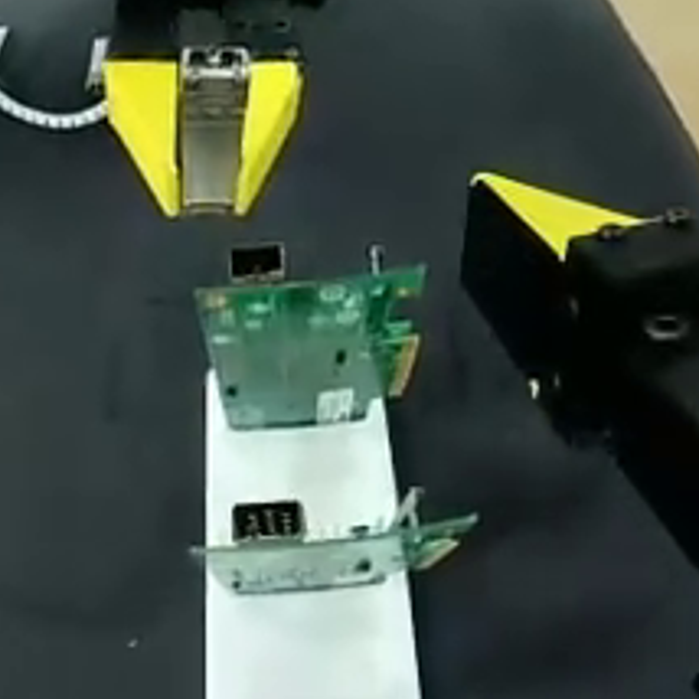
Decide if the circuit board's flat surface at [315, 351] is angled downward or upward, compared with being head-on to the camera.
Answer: down
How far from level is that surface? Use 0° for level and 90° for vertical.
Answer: 89 degrees
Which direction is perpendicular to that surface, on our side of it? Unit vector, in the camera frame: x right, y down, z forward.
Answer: (0.16, 0.89, -0.42)
